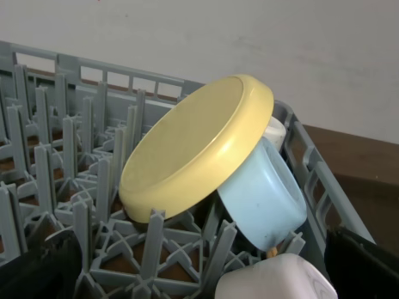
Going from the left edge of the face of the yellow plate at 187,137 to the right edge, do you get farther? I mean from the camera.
no
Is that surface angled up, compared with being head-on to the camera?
yes
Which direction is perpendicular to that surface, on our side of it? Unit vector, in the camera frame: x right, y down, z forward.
[-0.62, -0.67, -0.41]
